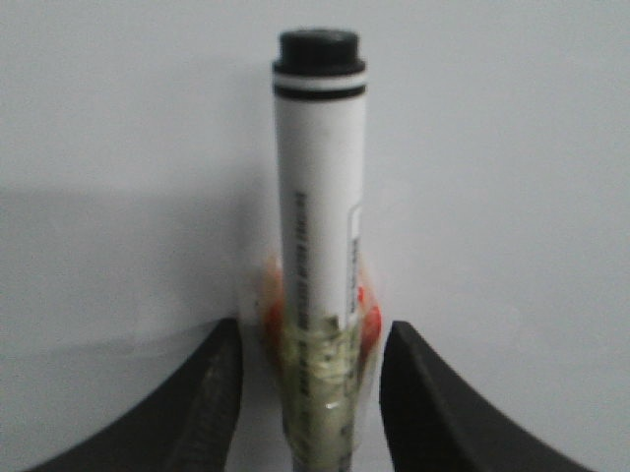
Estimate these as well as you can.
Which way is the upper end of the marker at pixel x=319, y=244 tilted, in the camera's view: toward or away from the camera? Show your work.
Ends: upper x=321, y=29; lower x=318, y=471
Axis, lower to upper (right, down, forward): (0.00, -0.90, -0.44)
Result: Toward.
